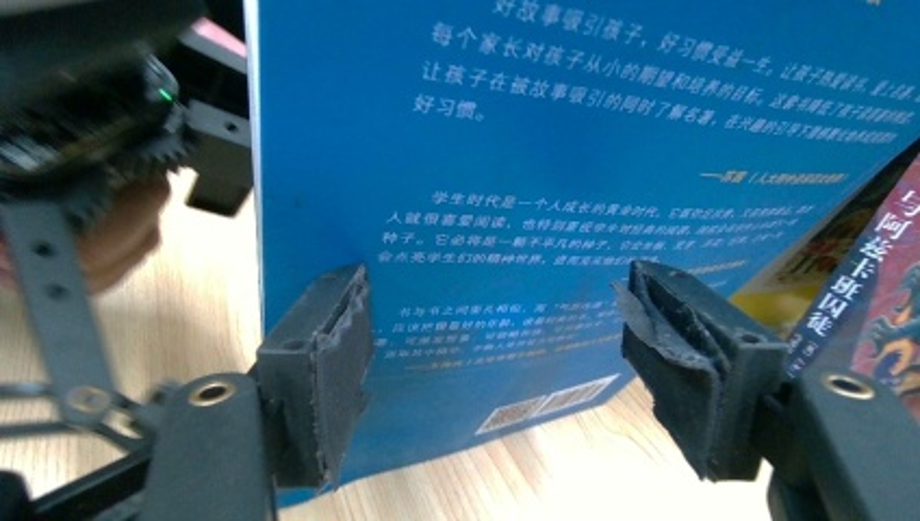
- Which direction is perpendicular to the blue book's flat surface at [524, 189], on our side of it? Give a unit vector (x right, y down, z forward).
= x=0.31, y=0.71, z=-0.63
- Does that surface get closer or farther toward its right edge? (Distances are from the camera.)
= Farther.
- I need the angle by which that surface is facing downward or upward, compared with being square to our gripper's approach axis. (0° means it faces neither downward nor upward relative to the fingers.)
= 31° down.
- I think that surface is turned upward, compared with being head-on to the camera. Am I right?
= No.
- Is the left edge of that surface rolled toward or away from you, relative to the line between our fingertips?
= Toward.
